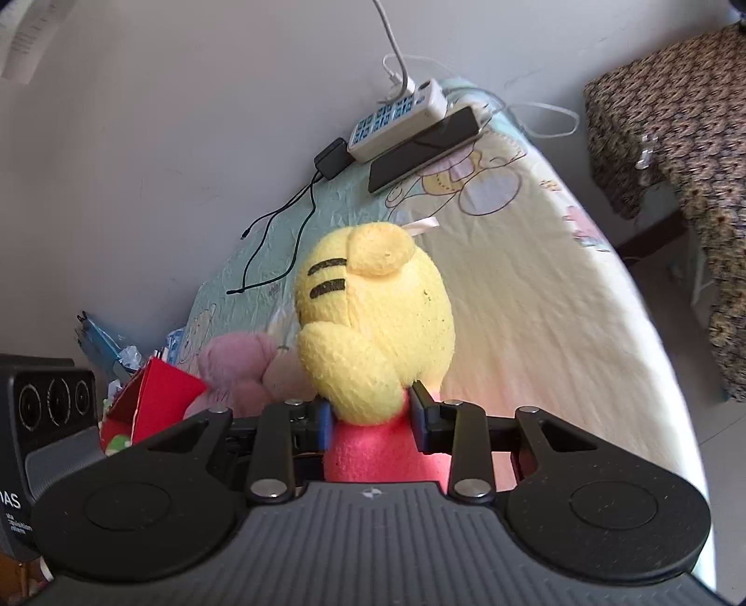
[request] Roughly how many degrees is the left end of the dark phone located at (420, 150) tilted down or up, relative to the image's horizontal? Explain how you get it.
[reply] Ends: left (363, 183); right (477, 119)
Result: 29 deg down
